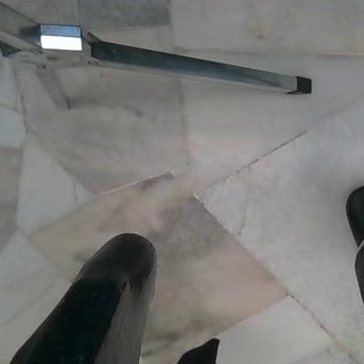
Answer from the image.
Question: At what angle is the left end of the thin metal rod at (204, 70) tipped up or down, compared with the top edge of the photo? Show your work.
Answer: Ends: left (90, 53); right (311, 86)
Result: 9° up

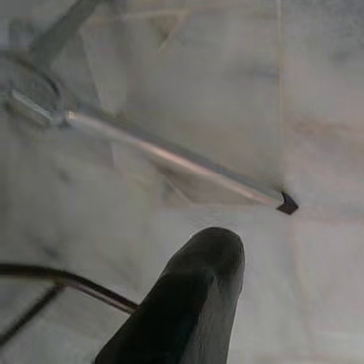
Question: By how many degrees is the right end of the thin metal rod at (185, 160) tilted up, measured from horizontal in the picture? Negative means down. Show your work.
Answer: Ends: right (284, 204); left (67, 108)
Result: -24

